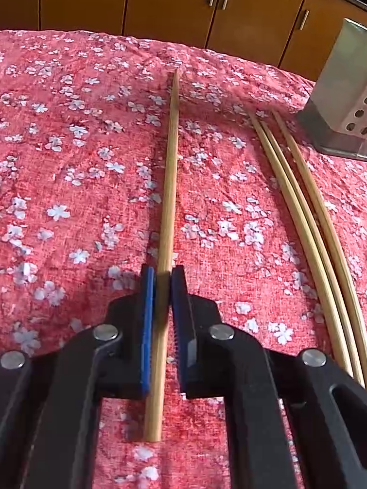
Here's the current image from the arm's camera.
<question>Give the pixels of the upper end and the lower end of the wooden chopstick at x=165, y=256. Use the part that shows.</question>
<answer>x=176, y=69 and x=152, y=441</answer>
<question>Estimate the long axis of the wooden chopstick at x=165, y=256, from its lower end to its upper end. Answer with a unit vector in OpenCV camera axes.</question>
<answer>x=0.02, y=-0.85, z=0.53</answer>
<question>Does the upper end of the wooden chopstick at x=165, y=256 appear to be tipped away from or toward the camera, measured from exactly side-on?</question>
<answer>away from the camera</answer>
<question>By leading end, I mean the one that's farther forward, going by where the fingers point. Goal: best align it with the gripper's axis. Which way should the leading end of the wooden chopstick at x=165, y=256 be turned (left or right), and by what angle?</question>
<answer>turn it left by 5 degrees</answer>
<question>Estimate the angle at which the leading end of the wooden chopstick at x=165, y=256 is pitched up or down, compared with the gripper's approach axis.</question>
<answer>up by 35 degrees</answer>
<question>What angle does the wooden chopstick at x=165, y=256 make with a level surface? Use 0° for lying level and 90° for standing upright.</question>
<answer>0 degrees</answer>
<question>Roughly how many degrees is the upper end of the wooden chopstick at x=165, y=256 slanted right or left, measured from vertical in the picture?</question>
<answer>right by 4 degrees</answer>
